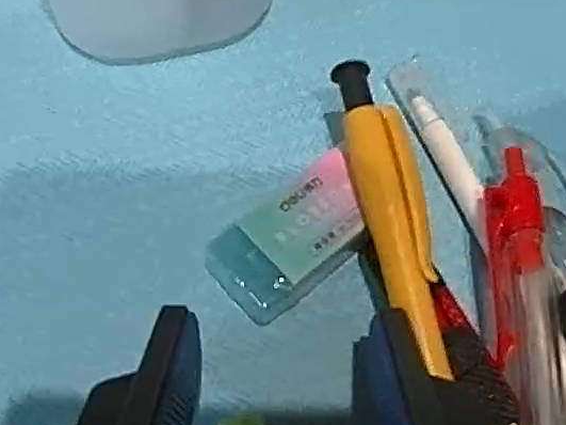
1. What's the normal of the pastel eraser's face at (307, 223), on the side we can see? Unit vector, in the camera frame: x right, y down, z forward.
[0.06, -0.46, -0.88]
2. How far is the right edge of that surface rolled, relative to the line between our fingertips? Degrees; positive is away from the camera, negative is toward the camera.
4
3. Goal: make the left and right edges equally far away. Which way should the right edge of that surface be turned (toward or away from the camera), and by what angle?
Turn it 6 degrees toward the camera
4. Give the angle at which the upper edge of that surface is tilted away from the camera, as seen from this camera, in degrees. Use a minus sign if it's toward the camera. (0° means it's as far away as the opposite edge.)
27
